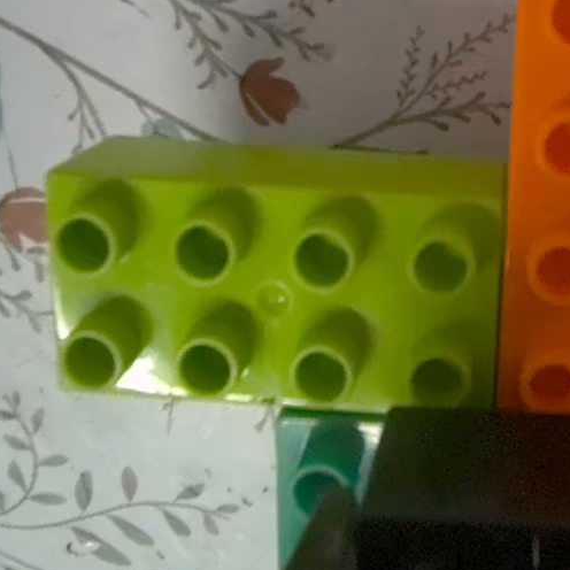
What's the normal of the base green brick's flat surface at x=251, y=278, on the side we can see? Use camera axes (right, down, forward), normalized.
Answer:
(-0.27, 0.32, -0.91)
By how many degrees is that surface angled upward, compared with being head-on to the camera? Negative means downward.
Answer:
-19
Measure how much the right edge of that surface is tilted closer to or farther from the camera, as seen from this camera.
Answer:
19 degrees closer
